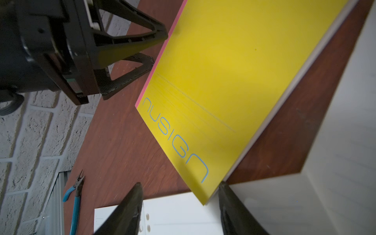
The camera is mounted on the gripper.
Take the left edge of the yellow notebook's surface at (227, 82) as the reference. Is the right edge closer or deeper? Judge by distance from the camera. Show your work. Normal (right, down, forward): x=-0.61, y=-0.17, z=-0.78
Result: closer
